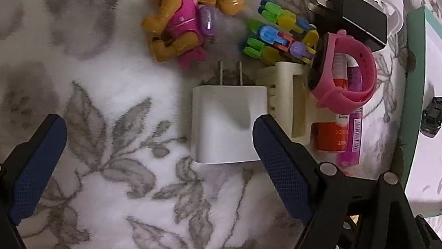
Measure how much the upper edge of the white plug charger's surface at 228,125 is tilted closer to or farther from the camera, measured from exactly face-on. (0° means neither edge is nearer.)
Closer to the camera by 4 degrees

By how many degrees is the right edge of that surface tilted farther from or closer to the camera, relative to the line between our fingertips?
Farther from the camera by 1 degree

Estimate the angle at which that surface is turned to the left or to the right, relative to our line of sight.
To the right by 18 degrees

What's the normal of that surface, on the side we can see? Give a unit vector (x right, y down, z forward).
[0.28, 0.07, -0.96]

